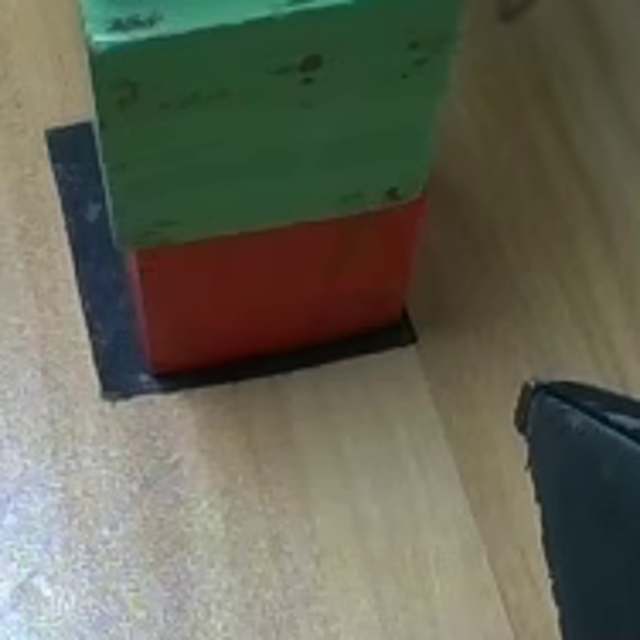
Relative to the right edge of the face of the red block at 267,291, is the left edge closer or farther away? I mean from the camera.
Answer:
closer
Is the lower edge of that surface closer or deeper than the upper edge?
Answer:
deeper
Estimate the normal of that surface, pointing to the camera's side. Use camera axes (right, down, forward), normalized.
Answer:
[0.25, 0.85, -0.46]
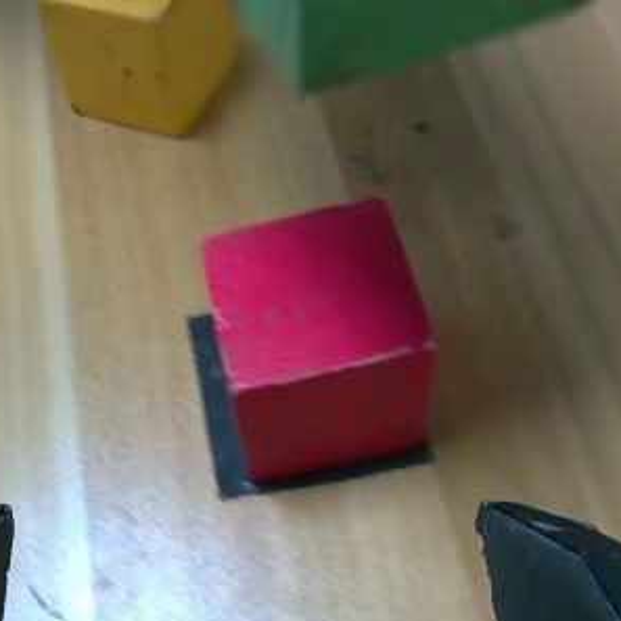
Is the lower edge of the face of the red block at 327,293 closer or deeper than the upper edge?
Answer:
closer
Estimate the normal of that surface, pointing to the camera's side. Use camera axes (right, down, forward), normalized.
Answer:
[0.01, -0.57, -0.82]
